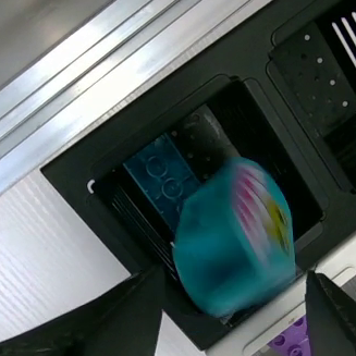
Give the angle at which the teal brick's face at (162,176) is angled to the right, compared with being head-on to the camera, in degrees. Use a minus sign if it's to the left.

-2

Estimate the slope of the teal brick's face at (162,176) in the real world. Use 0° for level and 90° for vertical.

5°

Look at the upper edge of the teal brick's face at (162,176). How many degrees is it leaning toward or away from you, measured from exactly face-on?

toward by 7°

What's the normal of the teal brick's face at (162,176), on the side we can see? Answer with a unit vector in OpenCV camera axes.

x=0.00, y=0.13, z=-0.99

